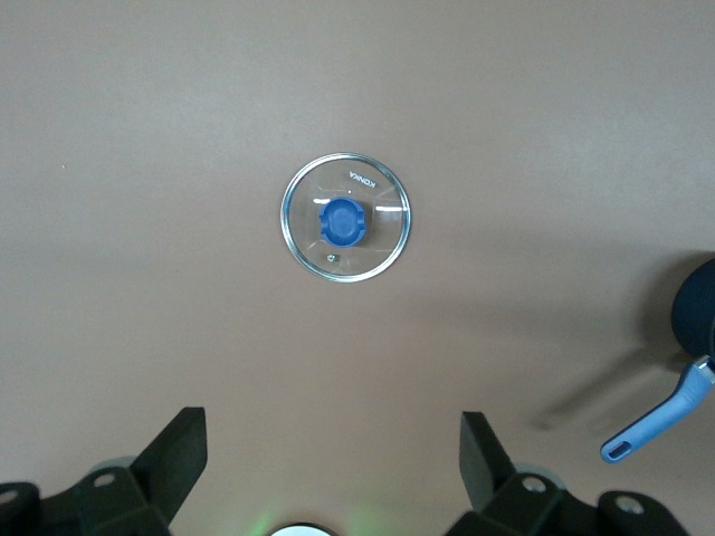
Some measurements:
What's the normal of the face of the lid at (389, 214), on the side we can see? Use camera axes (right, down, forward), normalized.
(-0.06, 0.21, -0.98)
